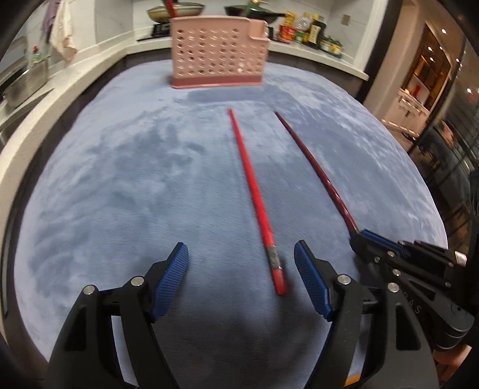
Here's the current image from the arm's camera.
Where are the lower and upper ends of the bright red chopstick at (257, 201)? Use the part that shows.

(282, 295) and (229, 109)

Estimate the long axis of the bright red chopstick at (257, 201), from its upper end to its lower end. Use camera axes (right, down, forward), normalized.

x=0.19, y=0.83, z=-0.53

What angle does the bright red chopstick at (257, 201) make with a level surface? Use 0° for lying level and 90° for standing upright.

0 deg

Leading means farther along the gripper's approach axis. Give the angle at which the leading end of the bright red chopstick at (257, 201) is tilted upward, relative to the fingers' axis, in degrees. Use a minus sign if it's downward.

42

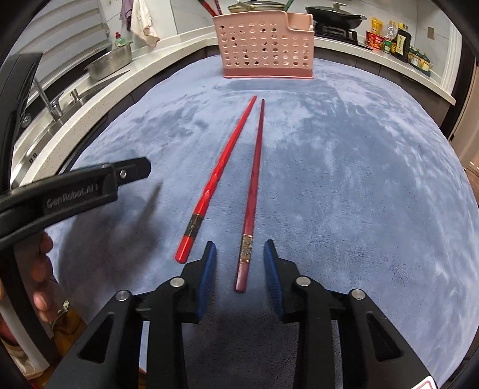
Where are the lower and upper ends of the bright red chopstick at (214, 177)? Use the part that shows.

(179, 262) and (255, 95)

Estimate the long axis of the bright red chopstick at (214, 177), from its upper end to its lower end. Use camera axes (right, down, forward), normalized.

x=-0.28, y=0.81, z=-0.52

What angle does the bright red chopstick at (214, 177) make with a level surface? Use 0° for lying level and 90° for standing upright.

0 deg

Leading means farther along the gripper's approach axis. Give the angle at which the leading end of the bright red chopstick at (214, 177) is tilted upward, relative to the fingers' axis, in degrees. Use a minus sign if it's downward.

45

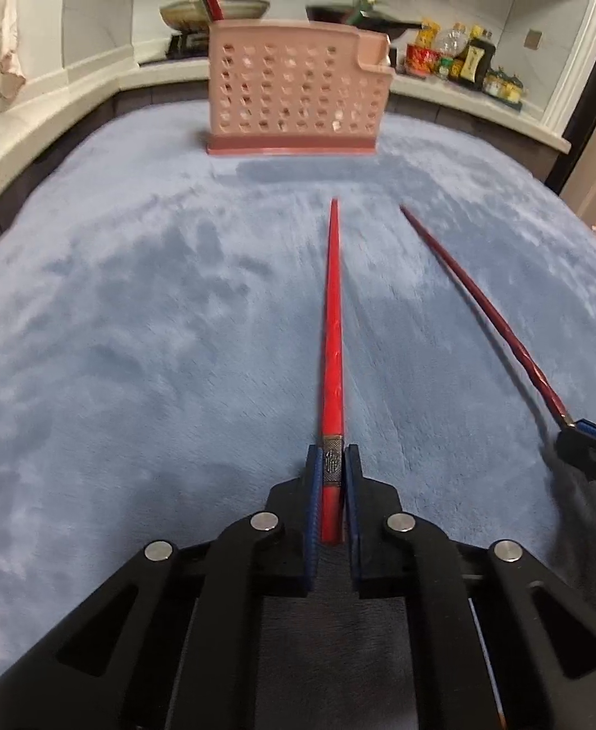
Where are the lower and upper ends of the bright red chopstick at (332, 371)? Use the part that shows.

(332, 544) and (333, 199)

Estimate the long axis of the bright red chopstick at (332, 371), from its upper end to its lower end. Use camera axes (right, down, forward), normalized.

x=-0.06, y=0.80, z=-0.60

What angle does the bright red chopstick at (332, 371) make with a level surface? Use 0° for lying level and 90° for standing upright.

4 deg

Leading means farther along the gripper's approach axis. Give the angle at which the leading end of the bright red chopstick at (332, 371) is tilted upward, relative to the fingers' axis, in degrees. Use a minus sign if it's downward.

37

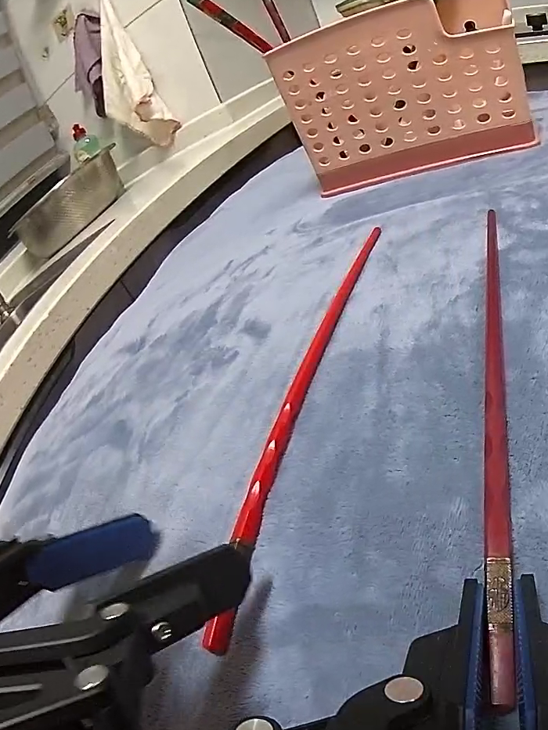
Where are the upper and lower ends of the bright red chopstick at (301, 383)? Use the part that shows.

(379, 228) and (240, 546)

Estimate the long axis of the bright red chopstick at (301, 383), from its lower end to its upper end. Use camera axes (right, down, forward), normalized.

x=0.35, y=-0.71, z=0.61

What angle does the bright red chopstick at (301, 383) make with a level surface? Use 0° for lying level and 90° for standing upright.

0 deg

